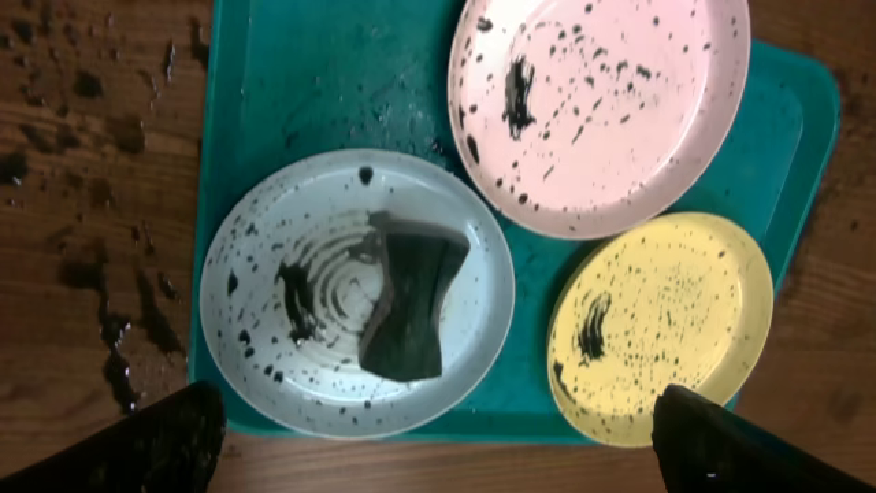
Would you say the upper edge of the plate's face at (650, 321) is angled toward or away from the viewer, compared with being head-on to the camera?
Toward the viewer.
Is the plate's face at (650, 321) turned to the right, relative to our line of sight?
Yes.
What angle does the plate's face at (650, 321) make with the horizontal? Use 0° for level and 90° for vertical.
1°.
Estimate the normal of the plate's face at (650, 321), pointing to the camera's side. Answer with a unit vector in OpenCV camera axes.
[0.21, 0.27, -0.94]
